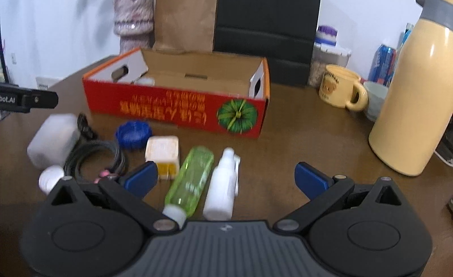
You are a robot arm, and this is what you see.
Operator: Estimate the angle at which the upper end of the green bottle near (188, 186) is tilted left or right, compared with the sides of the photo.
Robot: Right by 24 degrees.
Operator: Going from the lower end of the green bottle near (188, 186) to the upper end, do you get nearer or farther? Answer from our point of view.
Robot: Farther.
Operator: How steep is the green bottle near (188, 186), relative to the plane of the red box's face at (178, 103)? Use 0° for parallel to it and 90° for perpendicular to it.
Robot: 86 degrees.
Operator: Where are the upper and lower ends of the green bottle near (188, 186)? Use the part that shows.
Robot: (205, 147) and (171, 224)
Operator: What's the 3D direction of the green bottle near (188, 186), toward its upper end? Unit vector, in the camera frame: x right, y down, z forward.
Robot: [0.21, -0.62, 0.76]
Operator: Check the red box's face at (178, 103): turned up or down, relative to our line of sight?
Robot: Down.
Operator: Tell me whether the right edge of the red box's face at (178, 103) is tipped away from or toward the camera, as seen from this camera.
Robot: Toward.
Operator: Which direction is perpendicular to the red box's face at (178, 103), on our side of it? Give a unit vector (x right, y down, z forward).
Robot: [-0.14, 0.63, -0.76]
